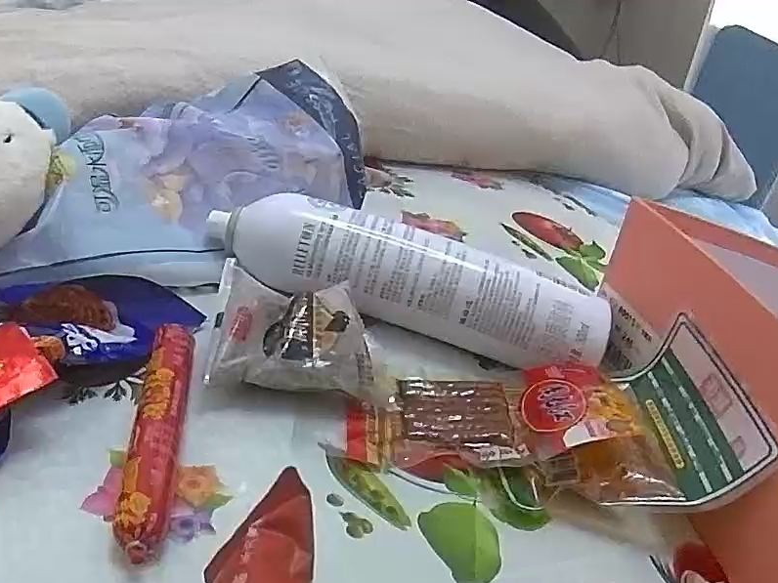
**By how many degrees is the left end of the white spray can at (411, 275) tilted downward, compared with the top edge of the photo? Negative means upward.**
-18

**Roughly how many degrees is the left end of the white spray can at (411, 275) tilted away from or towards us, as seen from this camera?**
1 degree away from us

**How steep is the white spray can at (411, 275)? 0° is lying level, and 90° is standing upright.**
1 degree

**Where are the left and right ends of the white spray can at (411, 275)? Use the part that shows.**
(211, 220) and (603, 349)

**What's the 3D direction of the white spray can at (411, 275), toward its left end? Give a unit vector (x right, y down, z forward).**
[-0.95, -0.30, 0.03]

